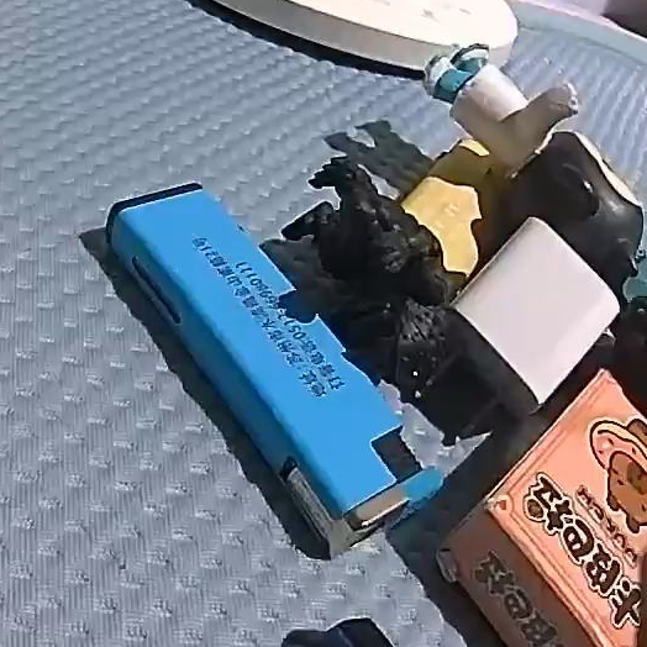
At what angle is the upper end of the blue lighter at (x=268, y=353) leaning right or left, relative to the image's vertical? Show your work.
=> Ends: upper (x=135, y=186); lower (x=389, y=527)
Result: 37° left
